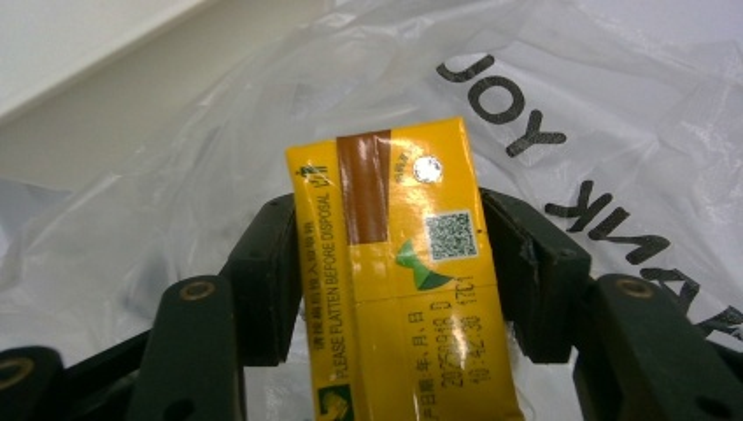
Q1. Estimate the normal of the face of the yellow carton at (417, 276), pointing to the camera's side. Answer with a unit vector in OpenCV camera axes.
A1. [-0.03, -0.17, -0.98]

